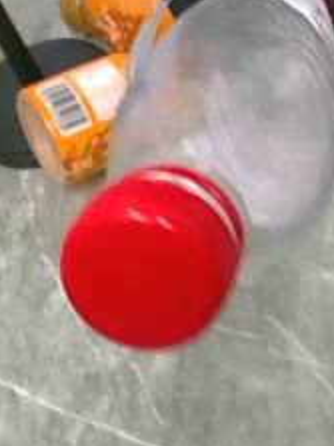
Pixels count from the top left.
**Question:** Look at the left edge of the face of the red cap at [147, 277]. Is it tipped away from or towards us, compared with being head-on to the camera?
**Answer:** away

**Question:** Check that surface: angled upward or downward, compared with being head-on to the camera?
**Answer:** down

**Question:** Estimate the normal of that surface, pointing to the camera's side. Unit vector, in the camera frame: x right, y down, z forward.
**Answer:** [-0.20, 0.42, -0.88]

